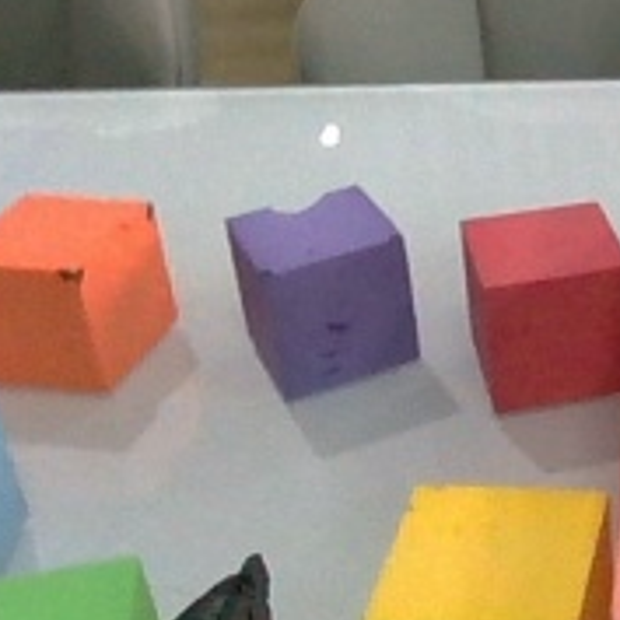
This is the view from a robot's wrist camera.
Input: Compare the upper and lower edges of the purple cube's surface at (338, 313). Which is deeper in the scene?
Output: Lower.
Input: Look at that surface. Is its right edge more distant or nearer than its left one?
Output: More distant.
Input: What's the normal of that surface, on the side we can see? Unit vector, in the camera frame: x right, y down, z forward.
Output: (0.29, 0.48, -0.83)
